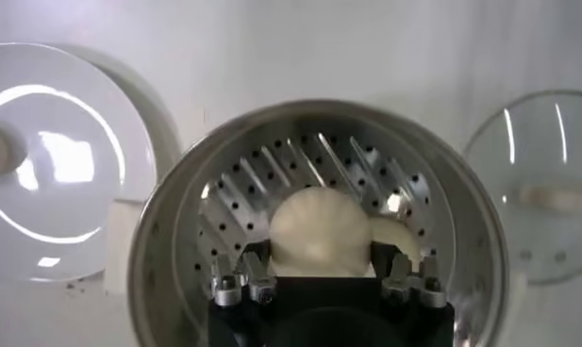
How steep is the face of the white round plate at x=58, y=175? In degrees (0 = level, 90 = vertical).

2 degrees

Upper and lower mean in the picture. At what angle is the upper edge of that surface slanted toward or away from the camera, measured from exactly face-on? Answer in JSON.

{"direction": "toward", "degrees": 11}

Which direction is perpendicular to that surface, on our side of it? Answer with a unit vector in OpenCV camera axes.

(-0.05, 0.14, -0.99)

